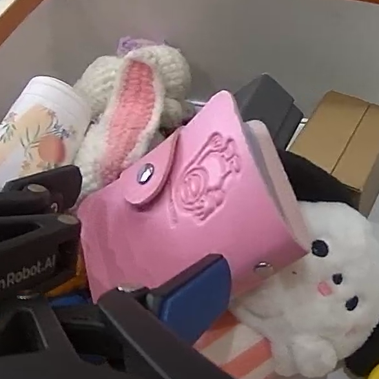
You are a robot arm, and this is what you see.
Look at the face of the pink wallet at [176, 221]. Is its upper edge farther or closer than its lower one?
Farther
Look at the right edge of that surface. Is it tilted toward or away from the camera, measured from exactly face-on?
Toward
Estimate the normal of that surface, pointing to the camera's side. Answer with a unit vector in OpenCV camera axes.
(-0.66, -0.27, -0.70)
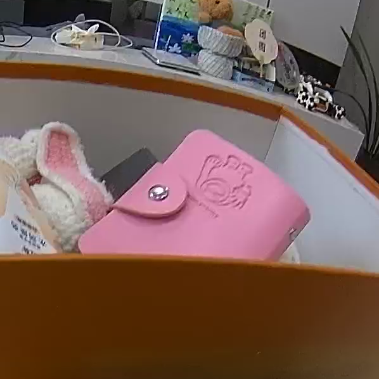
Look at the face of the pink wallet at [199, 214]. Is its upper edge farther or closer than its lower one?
Farther
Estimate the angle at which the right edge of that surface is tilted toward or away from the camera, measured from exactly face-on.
4° away
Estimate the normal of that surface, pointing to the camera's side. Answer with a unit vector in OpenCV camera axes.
(0.04, -0.57, -0.82)
